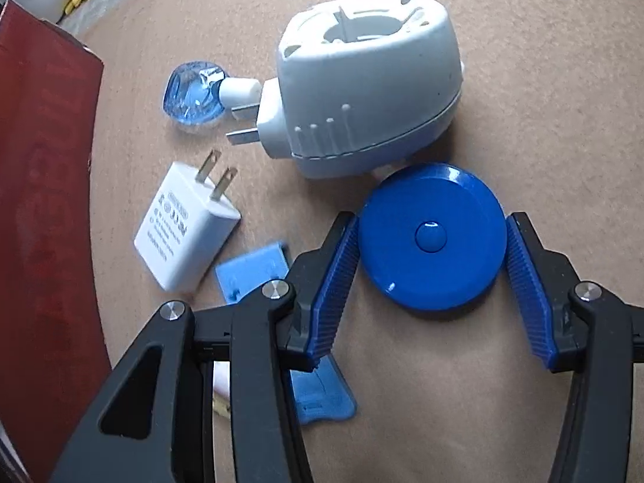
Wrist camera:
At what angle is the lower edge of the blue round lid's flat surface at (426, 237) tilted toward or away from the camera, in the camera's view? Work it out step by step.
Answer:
Normal (right, down, forward): [-0.39, 0.11, -0.91]
Result: 6° away
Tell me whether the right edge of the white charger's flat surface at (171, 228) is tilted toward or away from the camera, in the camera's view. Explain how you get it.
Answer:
Normal (right, down, forward): [-0.38, 0.03, -0.92]
Result: Toward
